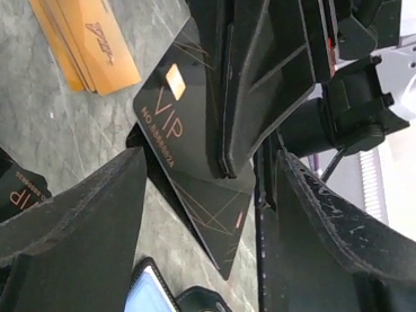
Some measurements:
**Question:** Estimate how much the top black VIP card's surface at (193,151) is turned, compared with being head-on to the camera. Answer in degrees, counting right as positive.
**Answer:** 63

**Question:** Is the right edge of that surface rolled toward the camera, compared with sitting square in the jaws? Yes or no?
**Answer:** No

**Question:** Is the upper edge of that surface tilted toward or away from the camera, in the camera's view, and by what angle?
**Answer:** Away by 6°

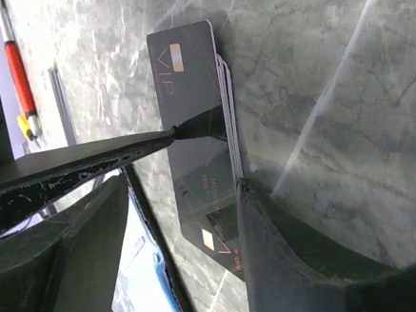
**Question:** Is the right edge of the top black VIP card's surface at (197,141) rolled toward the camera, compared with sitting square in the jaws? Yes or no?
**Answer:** Yes

